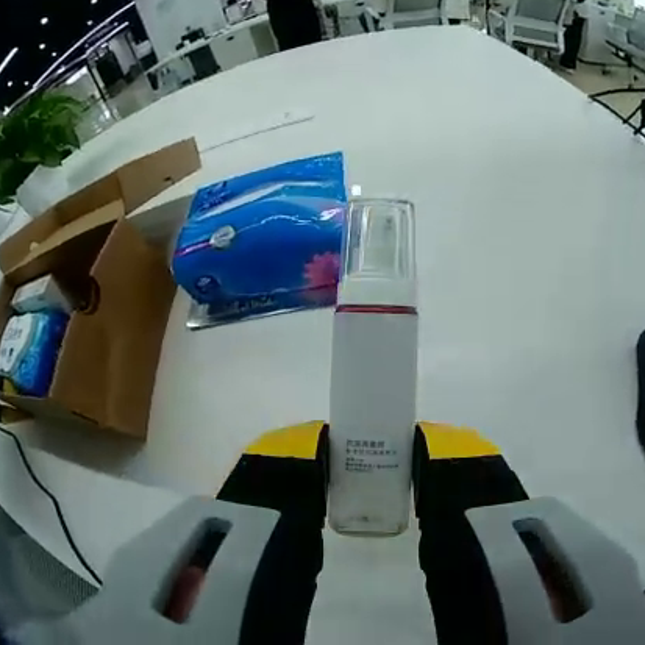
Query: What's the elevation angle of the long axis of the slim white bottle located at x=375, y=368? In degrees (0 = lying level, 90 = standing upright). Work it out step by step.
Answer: Ends: upper x=381, y=199; lower x=365, y=534
Axis, lower to upper (right, down, forward): x=0.08, y=-0.99, z=0.14
Up: x=-0.27, y=-0.48, z=-0.83
Result: 20°
